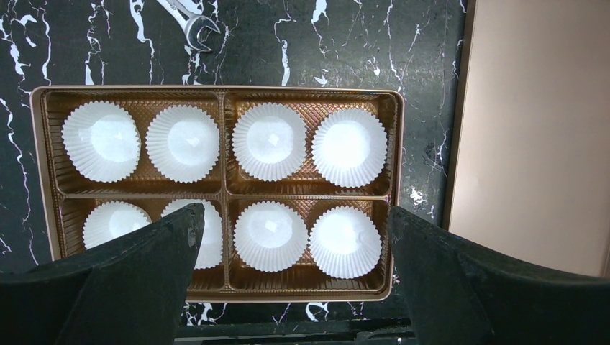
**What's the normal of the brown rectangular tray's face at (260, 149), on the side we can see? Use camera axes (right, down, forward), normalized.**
x=0.02, y=0.17, z=-0.98

